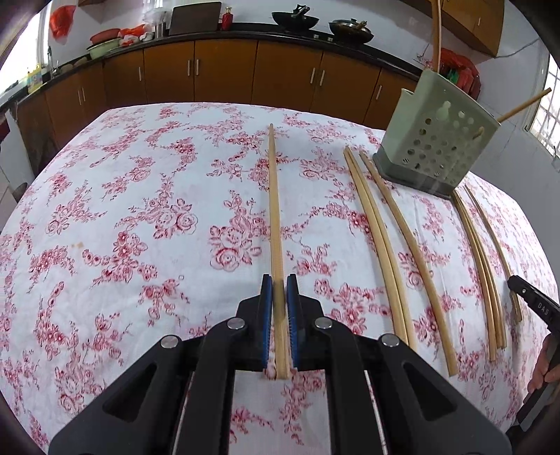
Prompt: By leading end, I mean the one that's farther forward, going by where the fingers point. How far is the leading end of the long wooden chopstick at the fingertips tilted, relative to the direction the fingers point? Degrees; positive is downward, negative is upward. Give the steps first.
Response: Ends: upper (270,123); lower (283,379)
Axis, lower to upper (right, down, forward): [-0.05, -0.77, 0.63]
Fingers: [-0.01, -0.26, 0.96]
Result: -35

